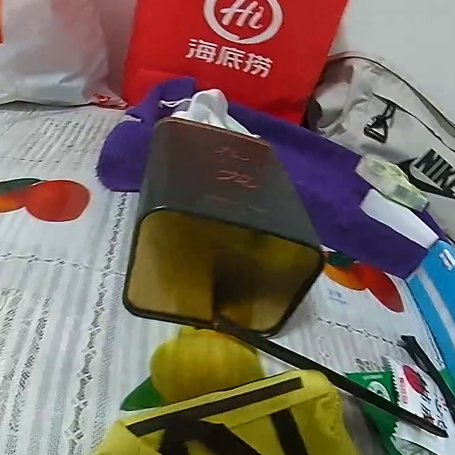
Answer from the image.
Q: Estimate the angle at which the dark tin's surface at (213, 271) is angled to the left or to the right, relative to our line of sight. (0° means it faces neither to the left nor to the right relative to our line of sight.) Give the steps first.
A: Normal (right, down, forward): (0.07, 0.56, -0.83)
Result: To the right by 3°.
